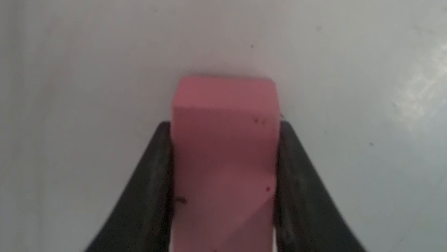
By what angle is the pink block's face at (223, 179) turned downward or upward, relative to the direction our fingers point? up by 20°
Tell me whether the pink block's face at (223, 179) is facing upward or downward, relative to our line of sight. down
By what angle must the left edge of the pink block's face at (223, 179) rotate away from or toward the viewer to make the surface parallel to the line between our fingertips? turn it toward the viewer by 4°
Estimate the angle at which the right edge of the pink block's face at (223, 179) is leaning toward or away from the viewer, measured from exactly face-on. toward by 5°
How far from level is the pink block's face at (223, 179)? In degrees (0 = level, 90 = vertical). 5°
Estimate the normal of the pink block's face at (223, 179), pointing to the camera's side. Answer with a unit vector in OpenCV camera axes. (-0.07, 0.54, -0.84)
